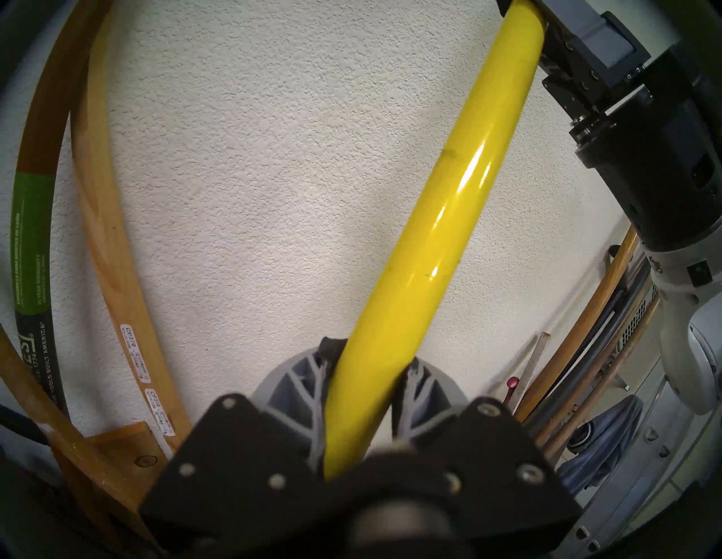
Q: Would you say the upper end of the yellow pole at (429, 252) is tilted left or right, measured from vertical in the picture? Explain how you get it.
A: Ends: upper (537, 3); lower (317, 471)
Result: Right.
